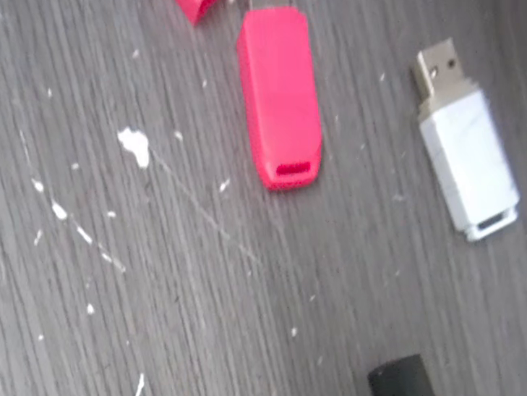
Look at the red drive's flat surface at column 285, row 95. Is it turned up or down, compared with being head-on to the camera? up
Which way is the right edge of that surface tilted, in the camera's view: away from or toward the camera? away
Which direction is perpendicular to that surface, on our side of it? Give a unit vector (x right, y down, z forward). [0.31, -0.36, -0.88]
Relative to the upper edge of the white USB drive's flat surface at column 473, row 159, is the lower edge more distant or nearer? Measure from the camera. nearer
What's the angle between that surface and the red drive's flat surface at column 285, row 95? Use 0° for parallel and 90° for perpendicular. 3°
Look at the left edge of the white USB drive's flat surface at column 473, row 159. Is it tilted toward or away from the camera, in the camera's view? toward
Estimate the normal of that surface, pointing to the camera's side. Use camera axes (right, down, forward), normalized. [0.28, -0.32, -0.90]
